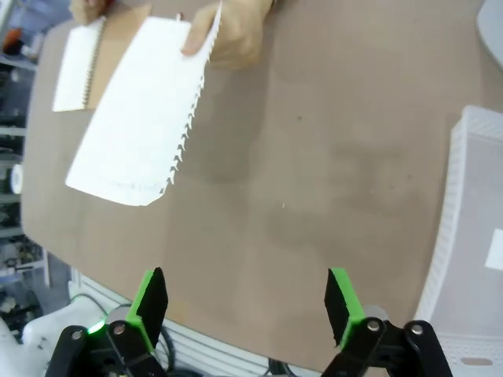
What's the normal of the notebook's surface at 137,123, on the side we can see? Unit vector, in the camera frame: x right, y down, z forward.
x=-0.07, y=-0.30, z=-0.95
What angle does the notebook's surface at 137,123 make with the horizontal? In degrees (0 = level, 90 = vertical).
26 degrees
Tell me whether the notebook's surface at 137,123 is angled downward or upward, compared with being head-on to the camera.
up
